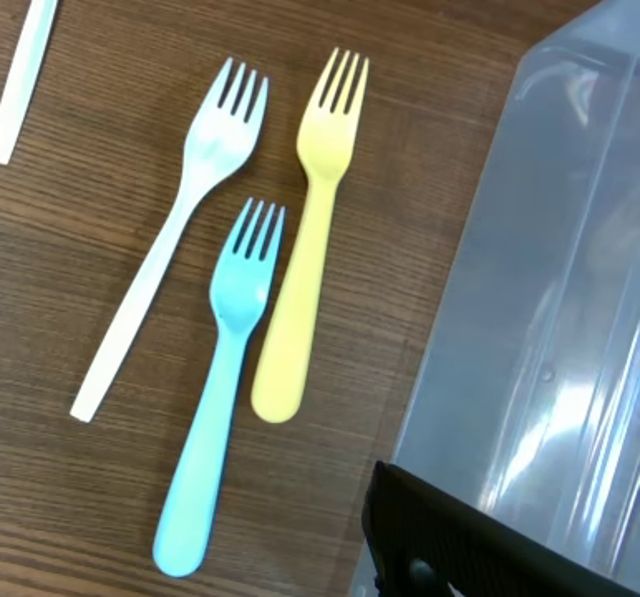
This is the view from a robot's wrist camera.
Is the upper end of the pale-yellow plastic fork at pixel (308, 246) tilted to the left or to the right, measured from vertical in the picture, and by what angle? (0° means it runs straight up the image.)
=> 11 deg right
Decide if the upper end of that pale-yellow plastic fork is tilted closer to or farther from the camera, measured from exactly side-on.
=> farther
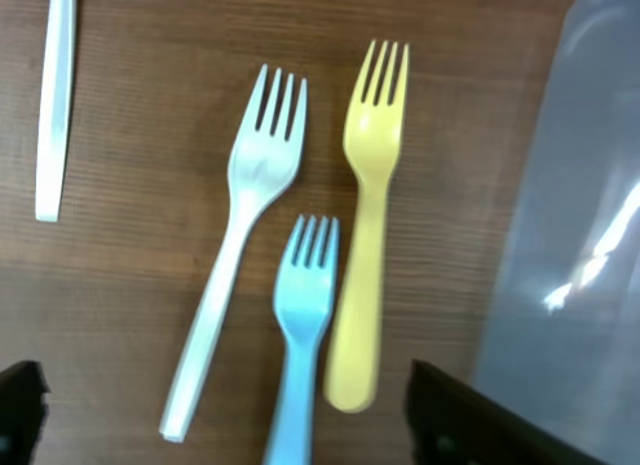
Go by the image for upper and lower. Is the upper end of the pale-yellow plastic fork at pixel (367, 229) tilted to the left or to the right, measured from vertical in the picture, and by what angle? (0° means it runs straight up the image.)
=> 5 deg right
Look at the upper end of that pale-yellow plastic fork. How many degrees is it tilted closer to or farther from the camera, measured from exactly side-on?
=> 4 deg closer
